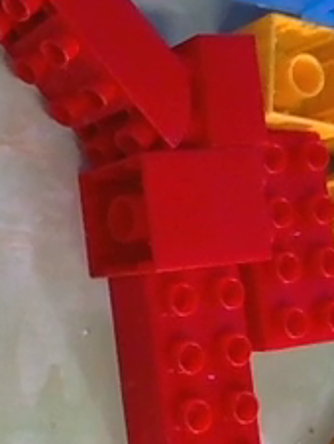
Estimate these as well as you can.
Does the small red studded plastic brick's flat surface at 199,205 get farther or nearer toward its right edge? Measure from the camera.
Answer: farther
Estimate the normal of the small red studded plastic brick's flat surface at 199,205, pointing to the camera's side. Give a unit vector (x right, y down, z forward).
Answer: x=0.59, y=-0.12, z=-0.80
